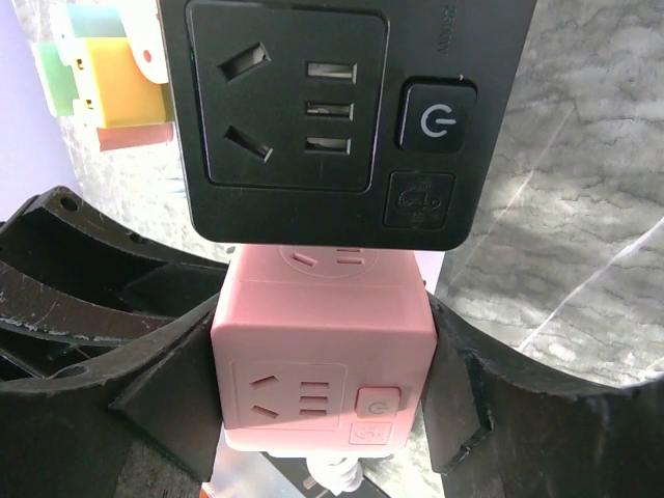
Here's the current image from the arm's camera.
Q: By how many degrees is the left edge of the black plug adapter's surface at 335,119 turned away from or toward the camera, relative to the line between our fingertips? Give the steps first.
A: Normal (right, down, forward): x=0.00, y=0.50, z=-0.86
Line between the fingertips: x=1.00, y=0.00, z=-0.03
Result: 2° toward the camera
